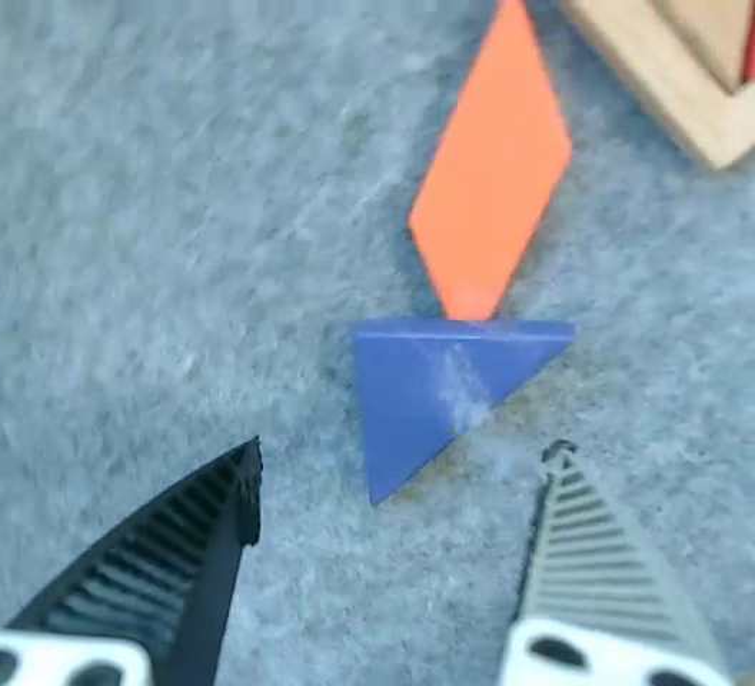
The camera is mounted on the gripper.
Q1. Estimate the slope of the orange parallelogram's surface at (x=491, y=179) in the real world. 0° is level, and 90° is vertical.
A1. 2°

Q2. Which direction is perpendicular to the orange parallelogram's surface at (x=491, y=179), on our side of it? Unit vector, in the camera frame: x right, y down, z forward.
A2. [-0.11, 0.28, -0.95]

